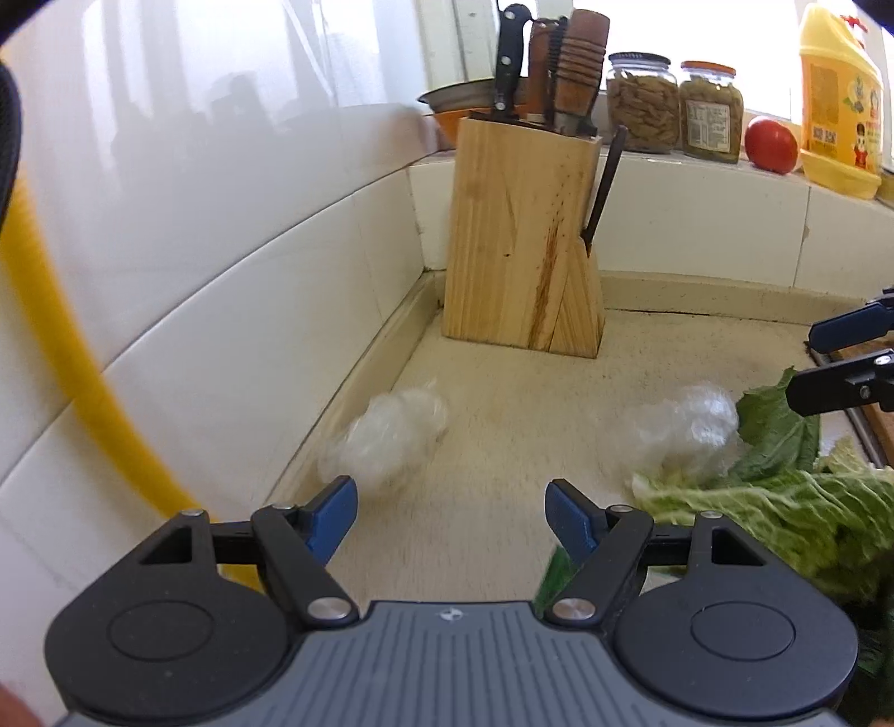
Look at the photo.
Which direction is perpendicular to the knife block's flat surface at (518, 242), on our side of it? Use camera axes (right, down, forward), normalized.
x=-0.41, y=0.56, z=-0.72

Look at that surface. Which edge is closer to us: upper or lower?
the upper edge

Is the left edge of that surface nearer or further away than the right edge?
further away

